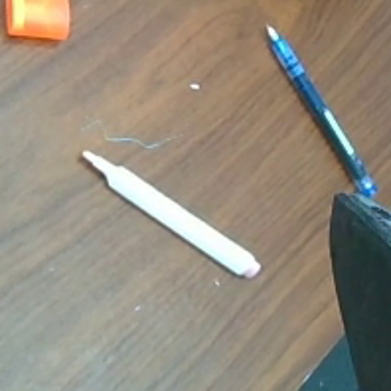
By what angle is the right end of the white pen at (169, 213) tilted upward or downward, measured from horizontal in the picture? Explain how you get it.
Ends: right (257, 274); left (83, 153)
Result: 35° downward
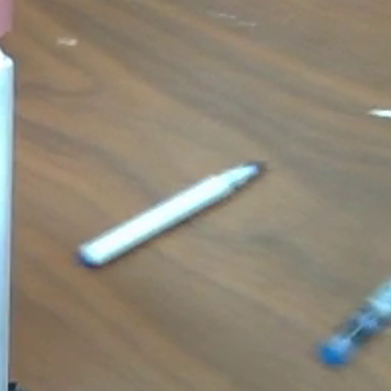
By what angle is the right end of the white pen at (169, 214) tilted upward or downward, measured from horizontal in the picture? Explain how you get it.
Ends: right (262, 164); left (80, 261)
Result: 28° upward
